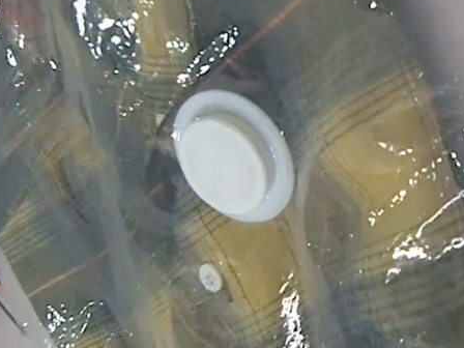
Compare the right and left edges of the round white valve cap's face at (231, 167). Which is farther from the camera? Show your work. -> Normal (right, down, forward): x=-0.62, y=0.39, z=-0.68
Result: Left.
